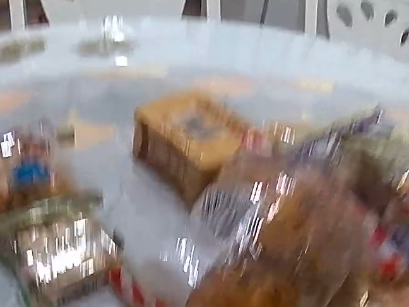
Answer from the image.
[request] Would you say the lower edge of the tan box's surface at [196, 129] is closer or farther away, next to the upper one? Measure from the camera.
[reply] Closer
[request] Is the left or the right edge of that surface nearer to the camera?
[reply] Left
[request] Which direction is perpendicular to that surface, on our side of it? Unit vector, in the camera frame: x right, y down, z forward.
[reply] (0.11, -0.79, -0.60)
